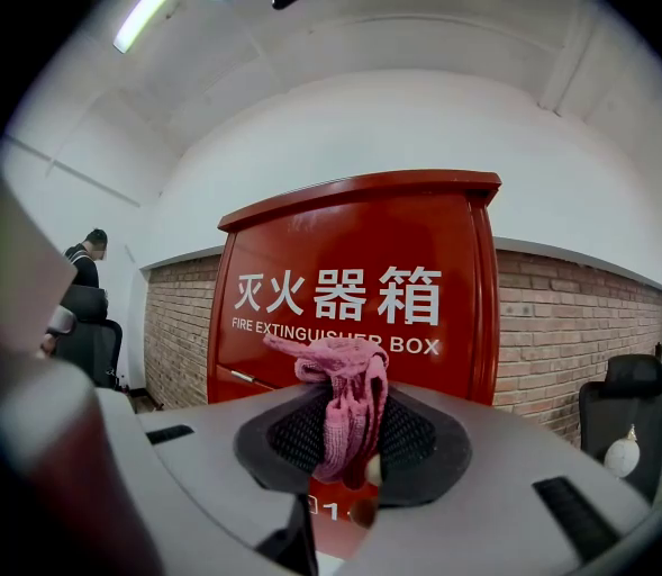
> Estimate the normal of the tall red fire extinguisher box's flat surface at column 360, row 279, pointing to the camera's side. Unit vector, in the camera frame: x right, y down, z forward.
(-0.43, -0.17, -0.89)
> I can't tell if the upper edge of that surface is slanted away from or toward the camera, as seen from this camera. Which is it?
away
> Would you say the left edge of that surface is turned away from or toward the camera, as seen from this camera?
away
